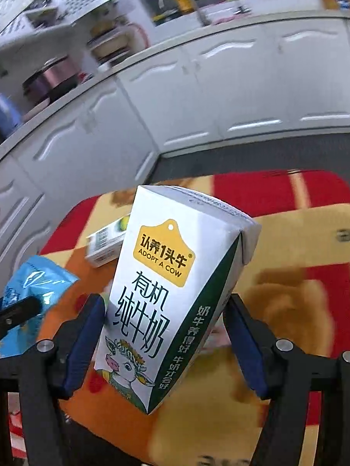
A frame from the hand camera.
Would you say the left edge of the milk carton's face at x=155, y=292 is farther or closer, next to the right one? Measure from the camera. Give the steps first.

Normal (right, down, forward): (-0.52, 0.01, -0.86)
Result: farther

